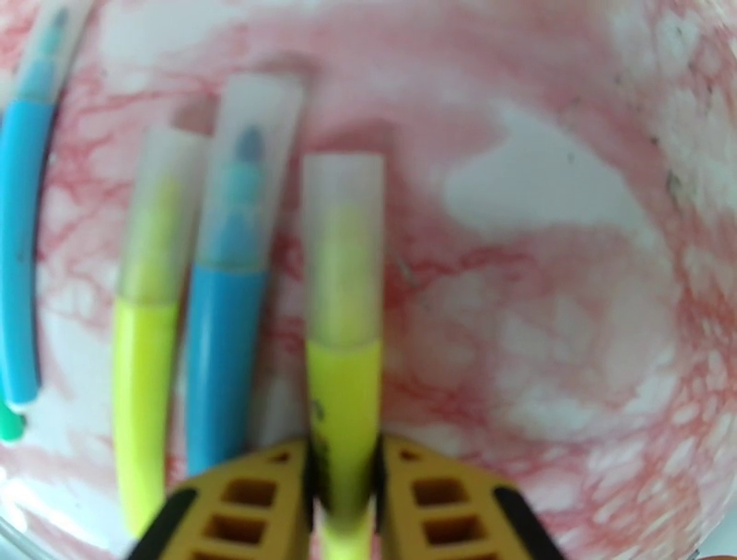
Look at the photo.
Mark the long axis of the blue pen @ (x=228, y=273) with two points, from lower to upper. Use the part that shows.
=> (x=214, y=476) and (x=267, y=71)
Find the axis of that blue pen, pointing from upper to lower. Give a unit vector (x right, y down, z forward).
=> x=-0.17, y=0.98, z=0.11
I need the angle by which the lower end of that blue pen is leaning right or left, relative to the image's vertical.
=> Left by 7°
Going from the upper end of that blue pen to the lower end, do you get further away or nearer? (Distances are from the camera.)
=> Further away
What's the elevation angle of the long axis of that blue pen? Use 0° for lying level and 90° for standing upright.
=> 9°
